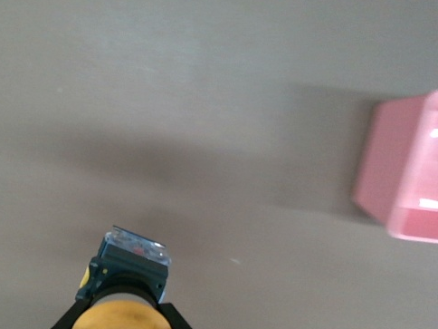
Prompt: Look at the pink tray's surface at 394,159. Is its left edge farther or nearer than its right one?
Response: farther

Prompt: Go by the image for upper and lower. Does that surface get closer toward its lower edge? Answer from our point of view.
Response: yes

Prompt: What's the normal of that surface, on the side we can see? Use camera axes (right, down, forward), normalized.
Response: x=-0.99, y=-0.13, z=-0.09

